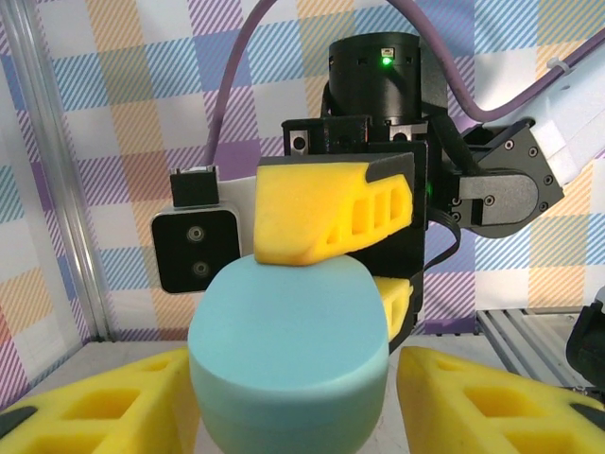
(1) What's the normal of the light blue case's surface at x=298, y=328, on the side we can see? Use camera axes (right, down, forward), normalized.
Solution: x=-0.02, y=-0.89, z=-0.45
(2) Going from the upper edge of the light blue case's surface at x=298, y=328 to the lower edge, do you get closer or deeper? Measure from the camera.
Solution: closer
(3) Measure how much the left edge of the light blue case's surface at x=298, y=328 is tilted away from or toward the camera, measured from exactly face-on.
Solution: away by 2 deg
